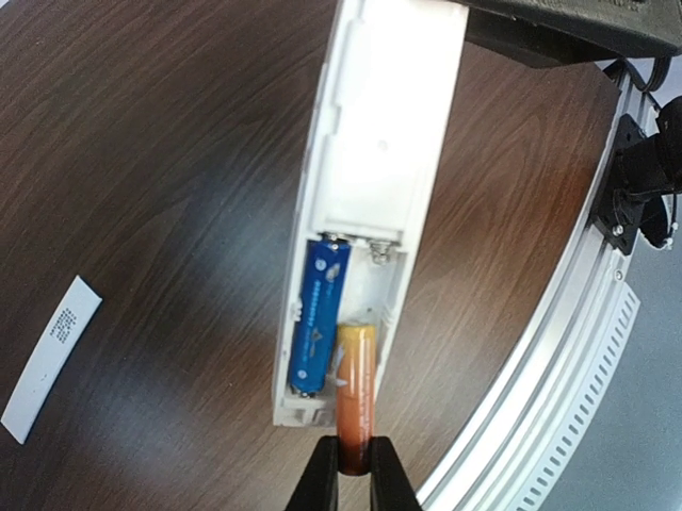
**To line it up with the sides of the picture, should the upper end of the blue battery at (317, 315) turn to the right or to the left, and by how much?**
Turn it left by 9 degrees

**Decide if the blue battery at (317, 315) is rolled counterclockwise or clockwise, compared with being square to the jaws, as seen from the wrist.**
CW

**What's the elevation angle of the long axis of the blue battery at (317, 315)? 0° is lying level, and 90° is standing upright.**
27 degrees

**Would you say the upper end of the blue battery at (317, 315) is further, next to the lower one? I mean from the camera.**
No

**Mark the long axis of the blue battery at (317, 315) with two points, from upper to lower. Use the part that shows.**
(330, 237) and (305, 394)

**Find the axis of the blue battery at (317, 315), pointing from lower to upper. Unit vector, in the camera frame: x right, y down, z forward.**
[0.17, -0.95, -0.26]

